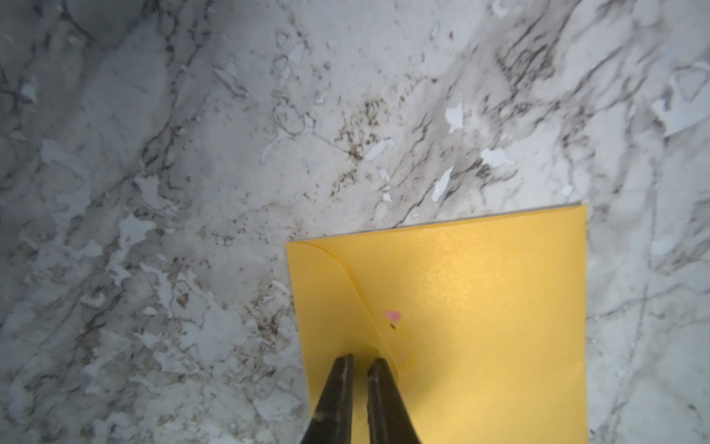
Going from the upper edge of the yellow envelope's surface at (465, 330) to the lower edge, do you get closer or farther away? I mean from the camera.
Farther away
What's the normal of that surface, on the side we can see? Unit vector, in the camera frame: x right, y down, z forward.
[-0.02, 0.14, -0.99]
